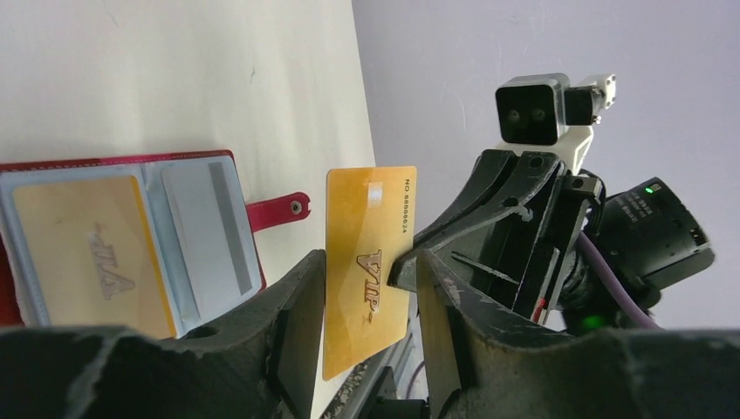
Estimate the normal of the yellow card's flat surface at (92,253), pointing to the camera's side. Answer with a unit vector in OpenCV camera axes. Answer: x=0.96, y=-0.13, z=-0.23
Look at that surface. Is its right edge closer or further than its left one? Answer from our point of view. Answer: further
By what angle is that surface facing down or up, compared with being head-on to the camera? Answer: up by 6 degrees
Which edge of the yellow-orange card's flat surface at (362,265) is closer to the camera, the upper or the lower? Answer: the upper edge
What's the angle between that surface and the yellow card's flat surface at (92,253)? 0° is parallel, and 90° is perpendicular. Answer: 36 degrees
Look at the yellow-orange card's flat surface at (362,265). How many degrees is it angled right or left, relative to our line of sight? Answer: right by 44 degrees
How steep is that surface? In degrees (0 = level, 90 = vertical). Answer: 34 degrees
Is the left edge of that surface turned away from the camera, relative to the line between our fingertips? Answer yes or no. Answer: no
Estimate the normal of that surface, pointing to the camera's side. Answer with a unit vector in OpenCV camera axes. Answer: x=0.69, y=0.14, z=-0.71
